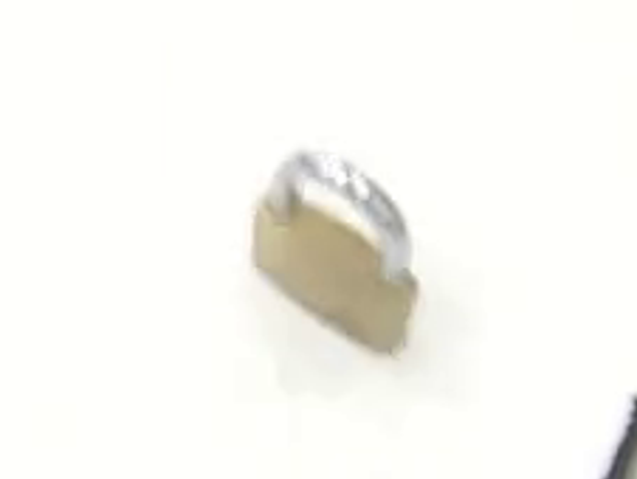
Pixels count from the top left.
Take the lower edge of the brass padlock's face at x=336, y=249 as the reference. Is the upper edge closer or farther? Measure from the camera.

Closer

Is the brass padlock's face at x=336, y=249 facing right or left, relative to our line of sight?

Left

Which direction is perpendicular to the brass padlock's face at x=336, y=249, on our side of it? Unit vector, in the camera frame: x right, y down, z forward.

(-0.55, 0.66, -0.52)

